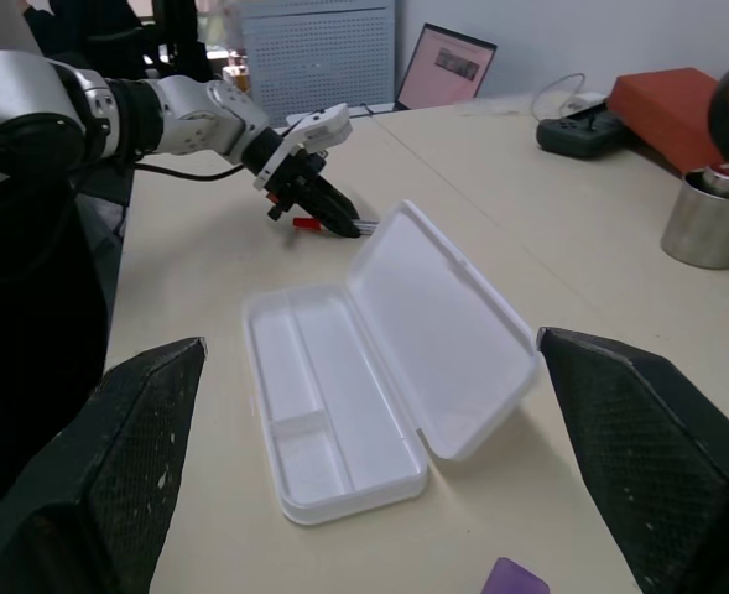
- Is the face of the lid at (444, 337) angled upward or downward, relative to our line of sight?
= Up
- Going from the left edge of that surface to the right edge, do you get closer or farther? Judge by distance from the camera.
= Closer
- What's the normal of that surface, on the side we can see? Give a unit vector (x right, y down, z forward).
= [-0.80, -0.28, -0.53]
